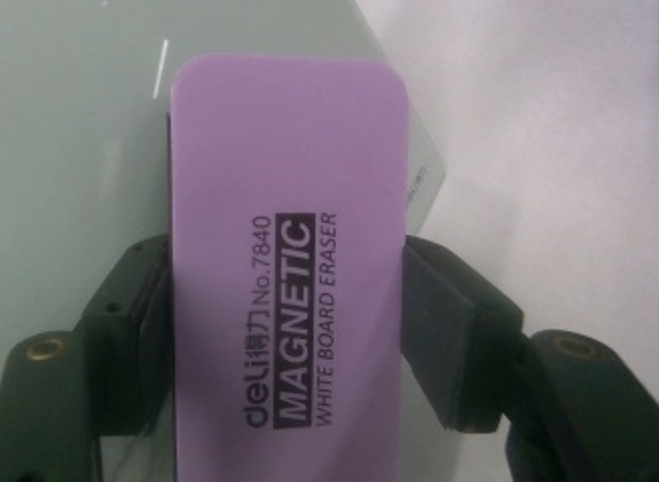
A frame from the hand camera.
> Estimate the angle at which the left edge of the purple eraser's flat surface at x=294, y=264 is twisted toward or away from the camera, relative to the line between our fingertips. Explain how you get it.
Normal (right, down, forward): (0.30, -0.01, -0.96)
Line between the fingertips: (0.98, 0.00, 0.20)
Result: Toward the camera by 6°.
